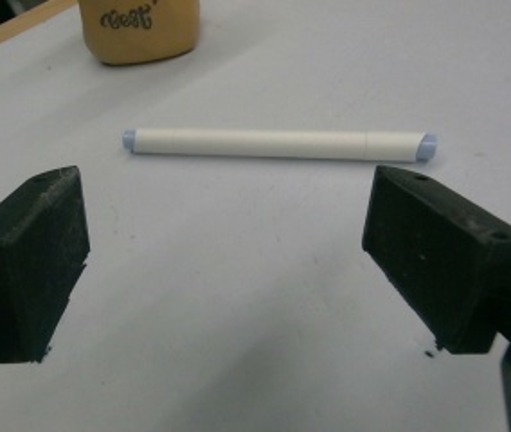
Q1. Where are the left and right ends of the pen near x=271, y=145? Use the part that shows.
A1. x=123, y=141 and x=435, y=149

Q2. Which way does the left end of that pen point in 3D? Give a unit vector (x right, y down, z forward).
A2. (-0.99, -0.07, 0.16)

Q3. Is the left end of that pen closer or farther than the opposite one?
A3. Farther.

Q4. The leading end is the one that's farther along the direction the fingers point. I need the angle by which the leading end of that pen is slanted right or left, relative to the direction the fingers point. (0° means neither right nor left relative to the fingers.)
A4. 73° left.

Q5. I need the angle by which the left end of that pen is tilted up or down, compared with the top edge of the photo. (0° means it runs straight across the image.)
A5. 1° up.

